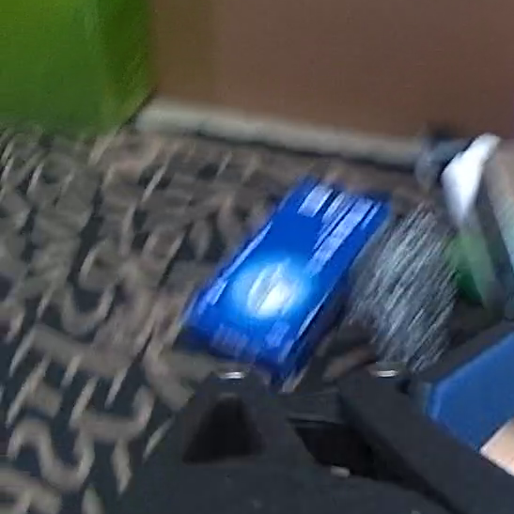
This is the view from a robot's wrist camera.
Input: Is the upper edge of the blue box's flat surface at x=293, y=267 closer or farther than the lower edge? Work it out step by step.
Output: Normal (right, down, forward): x=-0.19, y=-0.75, z=-0.63
Result: Farther.
